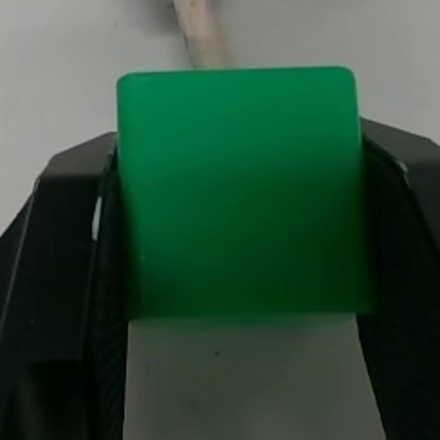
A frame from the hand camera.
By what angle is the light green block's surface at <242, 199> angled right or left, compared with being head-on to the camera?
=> Right by 4°
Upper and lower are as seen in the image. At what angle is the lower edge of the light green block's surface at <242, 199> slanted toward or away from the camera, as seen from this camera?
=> Toward the camera by 7°
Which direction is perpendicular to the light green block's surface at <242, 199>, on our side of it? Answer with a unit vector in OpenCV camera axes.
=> [0.03, -0.10, -0.99]
